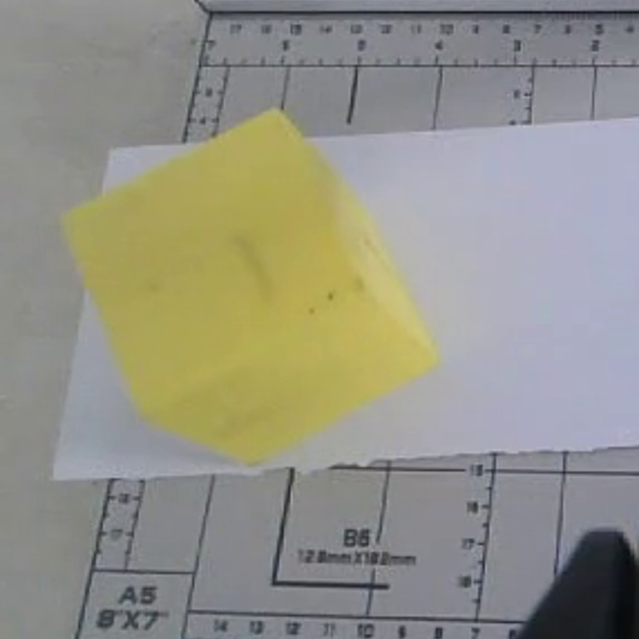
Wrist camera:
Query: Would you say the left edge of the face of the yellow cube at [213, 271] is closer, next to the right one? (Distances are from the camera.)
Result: Nope
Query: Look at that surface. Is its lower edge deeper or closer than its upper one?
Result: Closer
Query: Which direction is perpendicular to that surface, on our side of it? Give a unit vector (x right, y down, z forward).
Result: (-0.38, -0.33, -0.86)
